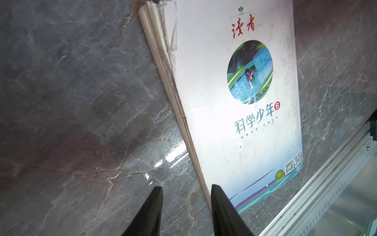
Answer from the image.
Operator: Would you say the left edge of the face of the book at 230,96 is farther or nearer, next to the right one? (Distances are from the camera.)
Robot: nearer
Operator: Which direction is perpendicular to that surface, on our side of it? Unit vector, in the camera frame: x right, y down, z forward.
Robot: x=0.33, y=0.22, z=-0.92
